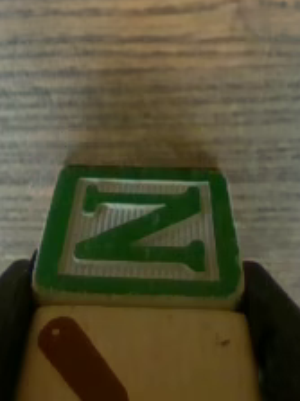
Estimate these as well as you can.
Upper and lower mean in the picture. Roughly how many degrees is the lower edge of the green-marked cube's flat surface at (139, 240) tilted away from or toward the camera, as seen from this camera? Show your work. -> Normal (right, down, forward): [0.06, -0.80, -0.60]
Result: 49° toward
